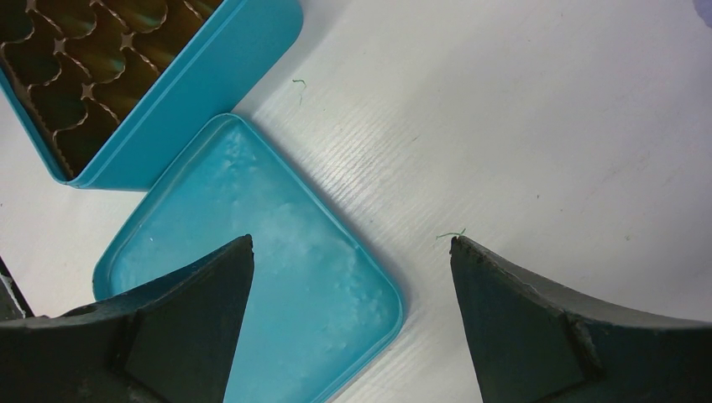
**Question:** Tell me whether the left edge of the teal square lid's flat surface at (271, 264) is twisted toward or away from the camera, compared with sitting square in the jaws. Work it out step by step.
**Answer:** Normal (right, down, forward): [-0.31, -0.03, -0.95]
Line between the fingertips: [1.00, 0.00, 0.00]
Result: Away from the camera.

